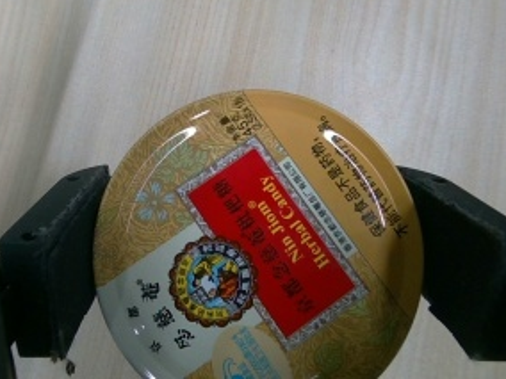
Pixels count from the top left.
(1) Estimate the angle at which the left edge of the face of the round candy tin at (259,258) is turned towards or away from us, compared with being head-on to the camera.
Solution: 5 deg towards
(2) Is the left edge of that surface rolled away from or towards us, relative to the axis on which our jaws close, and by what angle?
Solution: 2 deg away
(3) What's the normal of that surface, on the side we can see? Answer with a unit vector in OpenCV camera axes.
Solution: [0.07, -0.02, -1.00]
